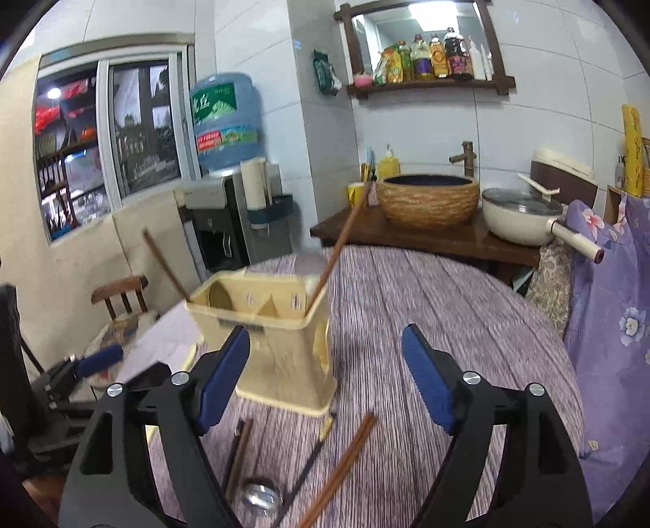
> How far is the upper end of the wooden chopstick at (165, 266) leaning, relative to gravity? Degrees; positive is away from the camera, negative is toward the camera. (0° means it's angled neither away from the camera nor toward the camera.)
12
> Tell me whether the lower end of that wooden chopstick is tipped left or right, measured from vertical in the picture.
Right.
